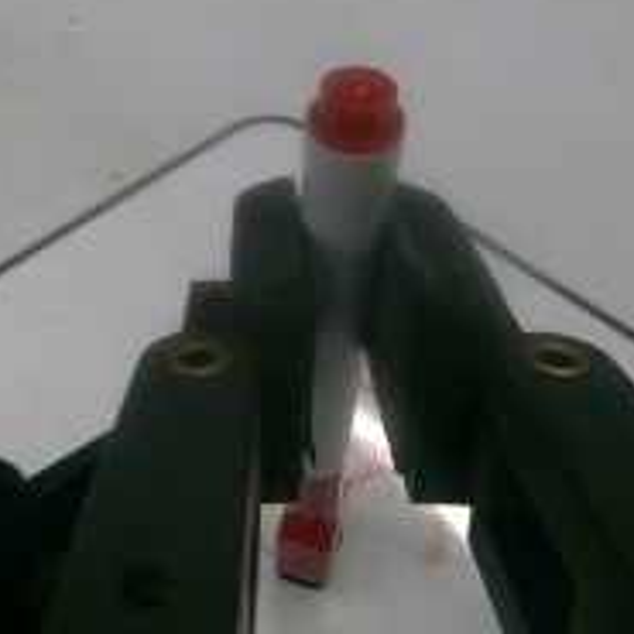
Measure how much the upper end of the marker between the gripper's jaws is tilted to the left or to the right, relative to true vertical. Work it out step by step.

Ends: upper (364, 67); lower (313, 585)
Axis, lower to upper (right, down, forward): x=0.06, y=-0.76, z=-0.64
Up: x=0.00, y=-0.58, z=-0.81
Result: 3° to the right

